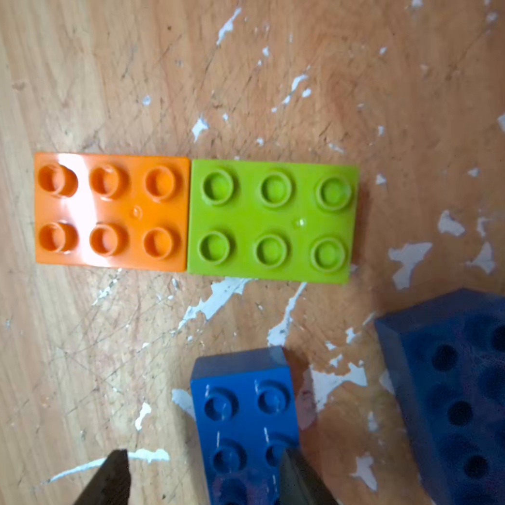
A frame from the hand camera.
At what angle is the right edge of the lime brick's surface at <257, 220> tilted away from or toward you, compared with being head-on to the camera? 5 deg away from me
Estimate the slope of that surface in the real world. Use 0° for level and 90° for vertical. 2 deg
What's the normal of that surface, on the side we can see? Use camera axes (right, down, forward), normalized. [0.07, 0.05, -1.00]
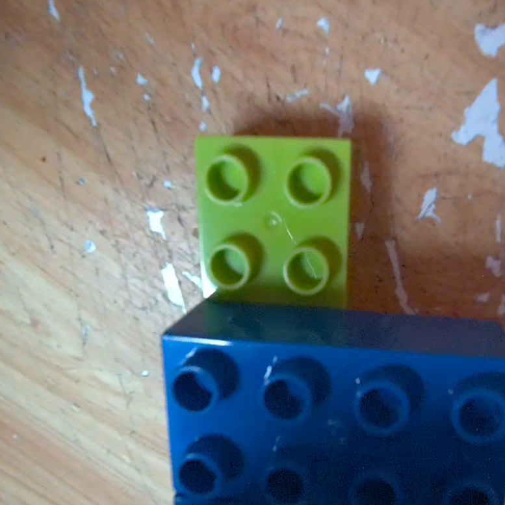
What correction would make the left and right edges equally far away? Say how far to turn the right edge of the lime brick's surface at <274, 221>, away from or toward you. turn it 13 deg away from me
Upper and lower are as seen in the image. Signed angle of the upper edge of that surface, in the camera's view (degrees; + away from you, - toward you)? -6
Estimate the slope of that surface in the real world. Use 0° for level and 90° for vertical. 1 deg
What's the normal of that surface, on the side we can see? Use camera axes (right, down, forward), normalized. [-0.27, 0.17, -0.95]
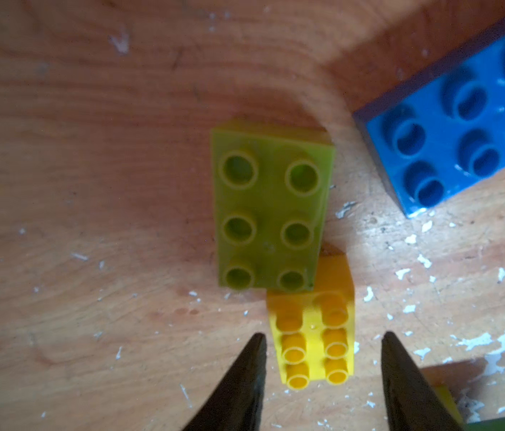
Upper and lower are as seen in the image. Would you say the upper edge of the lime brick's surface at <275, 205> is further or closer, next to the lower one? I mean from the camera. closer
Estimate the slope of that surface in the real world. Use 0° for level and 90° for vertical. 3 deg
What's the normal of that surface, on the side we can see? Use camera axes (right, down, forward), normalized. [-0.15, 0.42, -0.89]
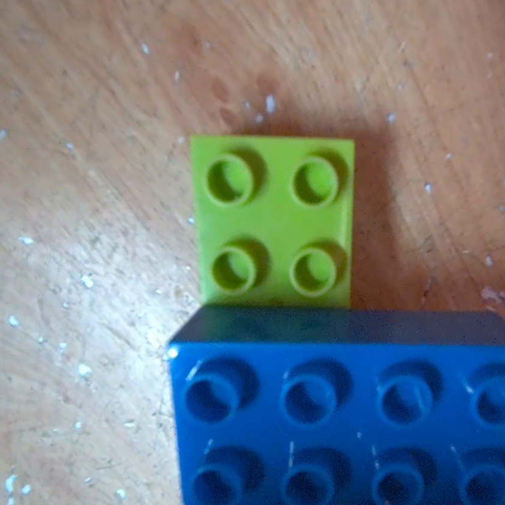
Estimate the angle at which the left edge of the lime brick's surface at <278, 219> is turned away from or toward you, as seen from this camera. 8 deg away from me
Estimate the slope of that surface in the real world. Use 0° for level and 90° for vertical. 2 deg
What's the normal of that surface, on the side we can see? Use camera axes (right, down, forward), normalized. [-0.20, 0.18, -0.96]
